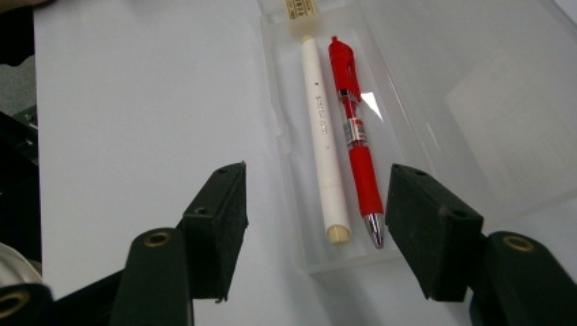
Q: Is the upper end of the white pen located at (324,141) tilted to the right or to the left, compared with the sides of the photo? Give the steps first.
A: Ends: upper (307,35); lower (340,243)
Result: Left.
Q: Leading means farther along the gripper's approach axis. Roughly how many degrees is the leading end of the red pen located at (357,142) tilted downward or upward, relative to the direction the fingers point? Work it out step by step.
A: Ends: upper (336,36); lower (378,248)
Axis, lower to upper (right, down, forward): (-0.06, -0.88, 0.47)
Fingers: (-0.01, -0.31, 0.95)
Result: Up by 44 degrees.
